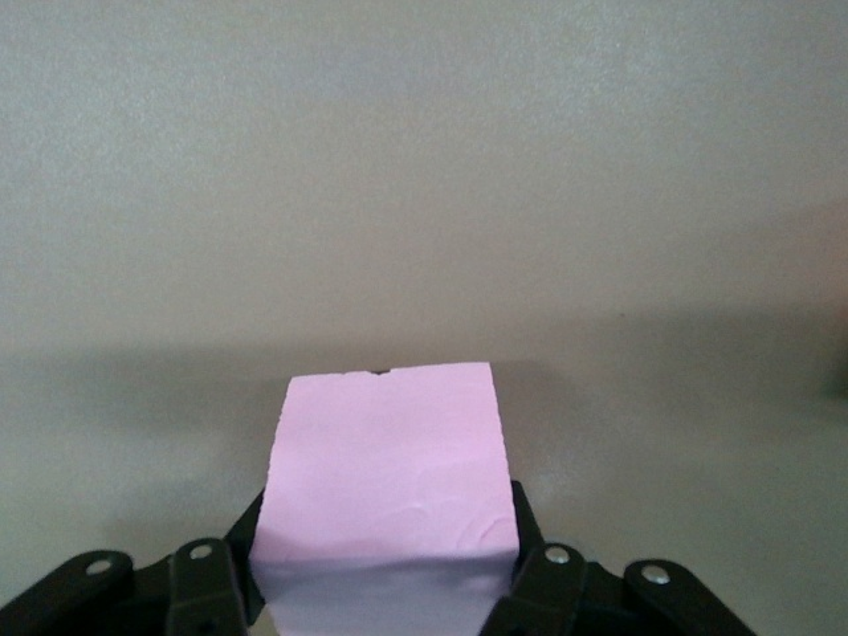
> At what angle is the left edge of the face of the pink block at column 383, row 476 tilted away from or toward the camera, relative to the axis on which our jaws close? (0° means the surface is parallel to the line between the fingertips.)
away by 2 degrees
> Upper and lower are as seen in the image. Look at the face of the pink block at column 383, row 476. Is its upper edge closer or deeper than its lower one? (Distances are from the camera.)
deeper
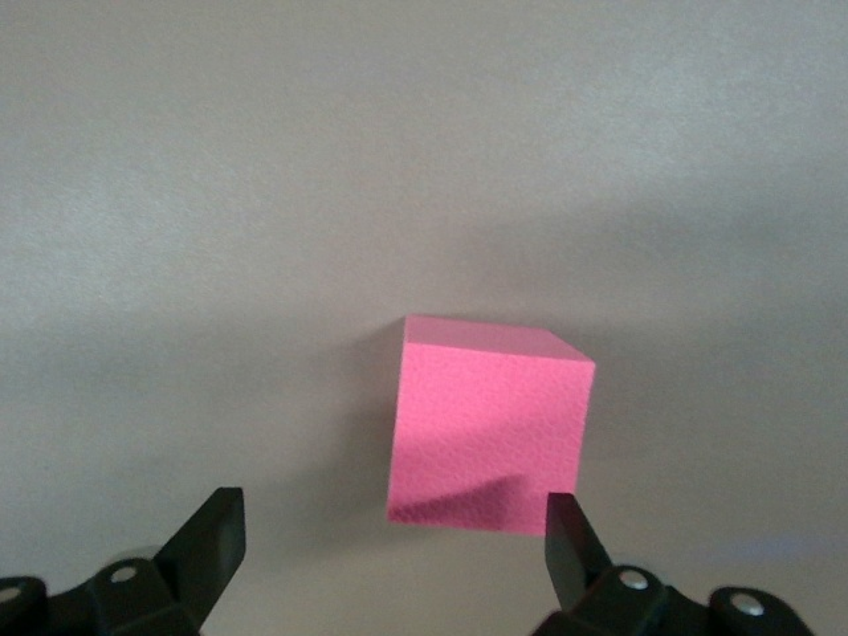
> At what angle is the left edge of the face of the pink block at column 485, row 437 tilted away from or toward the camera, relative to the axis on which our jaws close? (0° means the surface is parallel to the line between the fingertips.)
toward by 1 degree
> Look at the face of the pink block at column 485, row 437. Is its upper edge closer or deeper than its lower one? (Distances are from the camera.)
closer
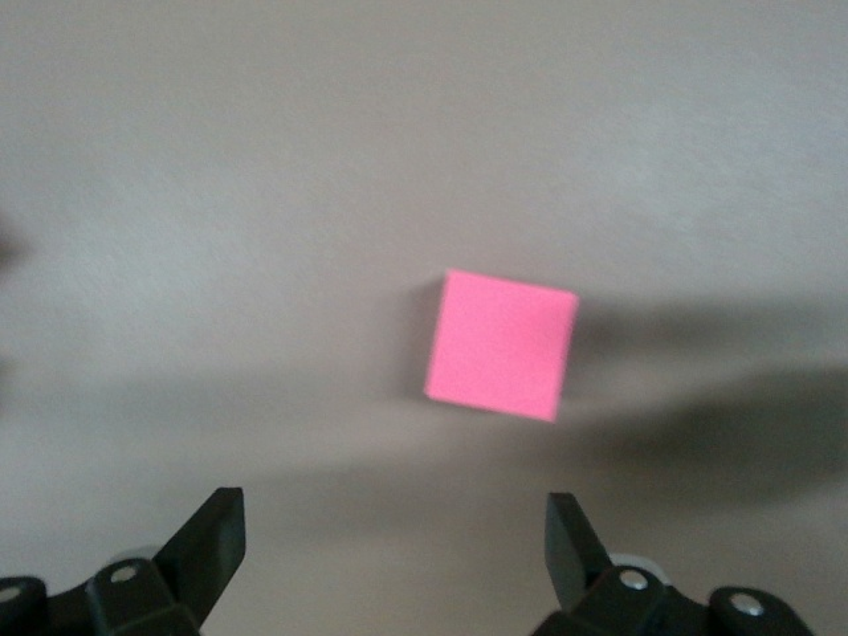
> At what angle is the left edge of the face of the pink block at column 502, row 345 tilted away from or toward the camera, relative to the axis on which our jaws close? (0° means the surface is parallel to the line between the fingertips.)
away by 3 degrees
